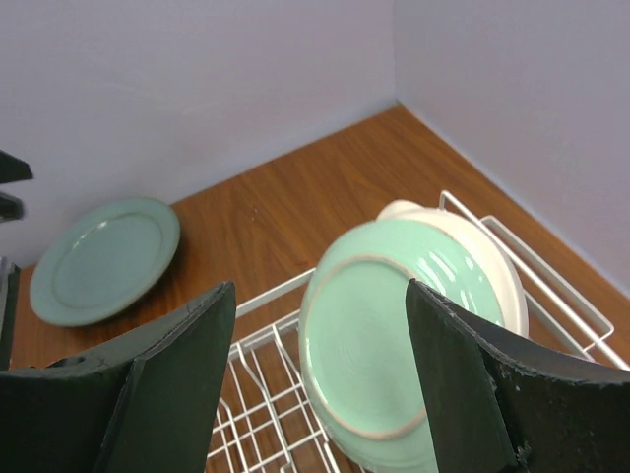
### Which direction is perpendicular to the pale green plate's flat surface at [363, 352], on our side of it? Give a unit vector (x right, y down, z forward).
(-0.73, -0.16, -0.67)

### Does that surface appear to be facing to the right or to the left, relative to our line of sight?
Left

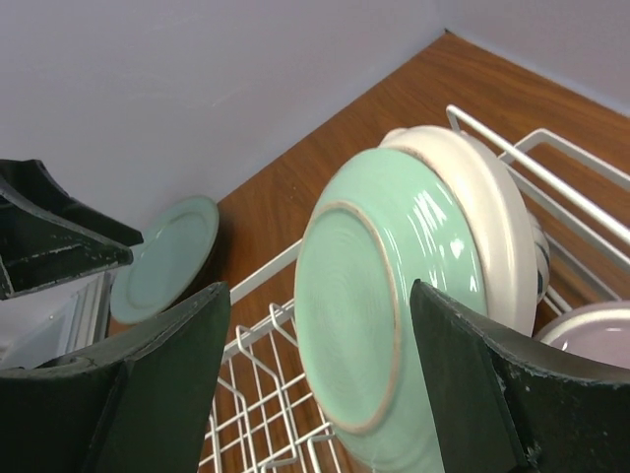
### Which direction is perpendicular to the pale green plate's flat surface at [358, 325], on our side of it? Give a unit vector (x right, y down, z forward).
(-0.90, -0.03, -0.42)

